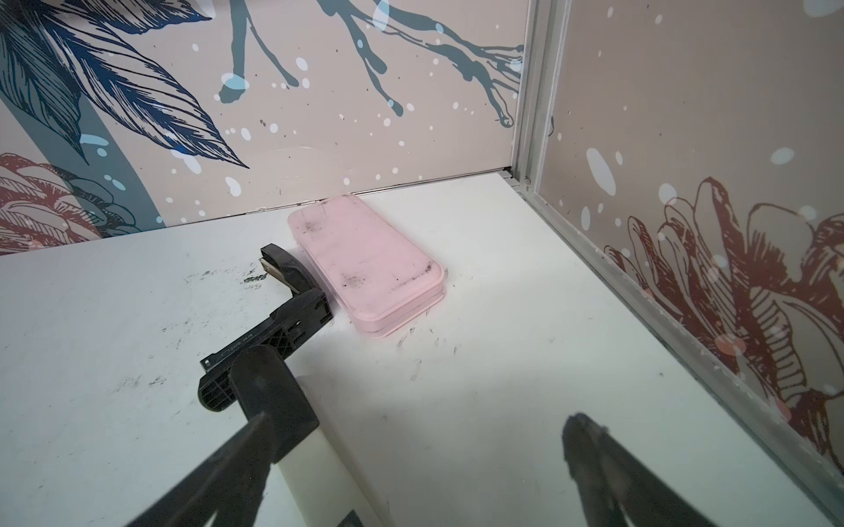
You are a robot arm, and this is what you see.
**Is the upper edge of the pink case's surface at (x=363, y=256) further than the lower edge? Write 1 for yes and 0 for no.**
1

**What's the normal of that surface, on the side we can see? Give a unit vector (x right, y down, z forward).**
[-0.07, -0.76, -0.65]

